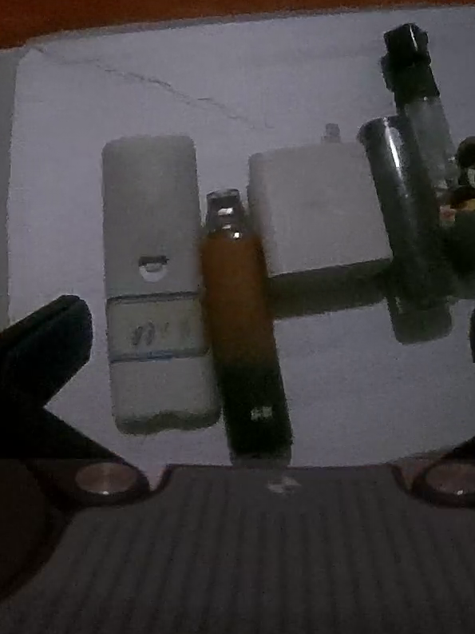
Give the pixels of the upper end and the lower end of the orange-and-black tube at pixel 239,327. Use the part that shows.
220,191 and 261,461
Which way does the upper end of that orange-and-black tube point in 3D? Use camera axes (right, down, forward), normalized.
[-0.14, -0.97, 0.22]
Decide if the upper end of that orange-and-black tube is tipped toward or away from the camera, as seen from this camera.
away from the camera
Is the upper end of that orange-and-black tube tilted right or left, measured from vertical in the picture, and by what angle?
9 degrees left
